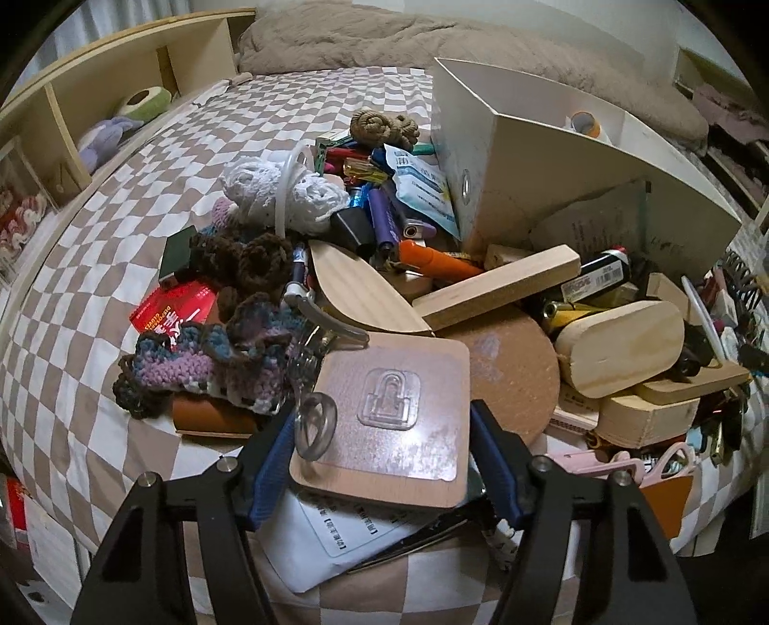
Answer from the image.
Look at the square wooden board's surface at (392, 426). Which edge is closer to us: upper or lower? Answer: Lower
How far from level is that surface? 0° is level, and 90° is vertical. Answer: 12°
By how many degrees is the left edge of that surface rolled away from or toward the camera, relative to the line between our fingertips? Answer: Away by 2°
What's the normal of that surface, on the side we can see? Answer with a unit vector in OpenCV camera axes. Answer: [-0.01, -0.71, -0.70]
